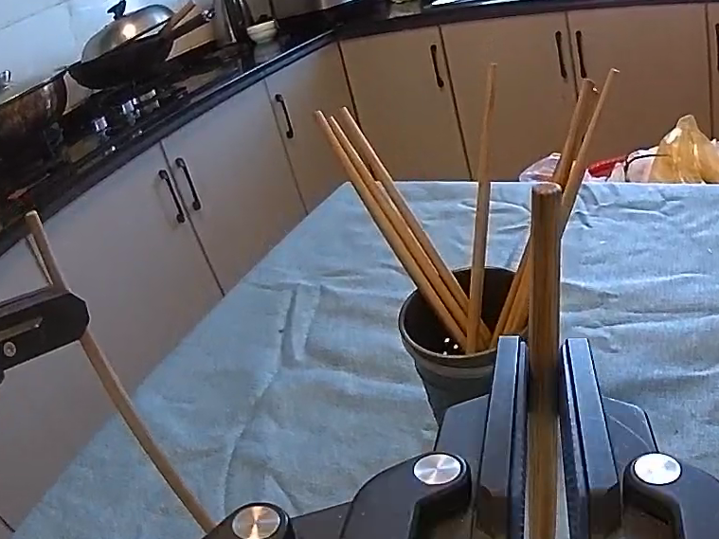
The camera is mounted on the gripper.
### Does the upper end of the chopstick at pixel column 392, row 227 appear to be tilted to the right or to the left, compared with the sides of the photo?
To the left

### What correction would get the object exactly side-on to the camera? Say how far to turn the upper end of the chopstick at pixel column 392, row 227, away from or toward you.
Turn it 1 degree away from me

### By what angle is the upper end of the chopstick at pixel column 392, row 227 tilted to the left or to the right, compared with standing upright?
18 degrees to the left

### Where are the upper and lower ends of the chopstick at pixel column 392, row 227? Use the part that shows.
column 321, row 109 and column 468, row 343

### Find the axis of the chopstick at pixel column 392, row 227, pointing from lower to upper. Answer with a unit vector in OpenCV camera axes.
(-0.54, -0.84, -0.05)

